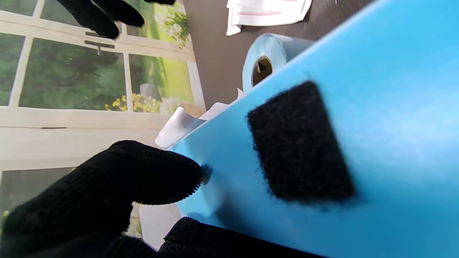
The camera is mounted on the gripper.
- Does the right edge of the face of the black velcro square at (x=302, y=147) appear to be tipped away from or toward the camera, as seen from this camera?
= toward
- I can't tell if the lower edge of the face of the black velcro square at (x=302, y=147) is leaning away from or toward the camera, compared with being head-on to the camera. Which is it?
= away
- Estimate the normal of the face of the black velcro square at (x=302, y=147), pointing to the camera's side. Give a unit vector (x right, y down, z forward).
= x=-0.74, y=0.17, z=-0.66
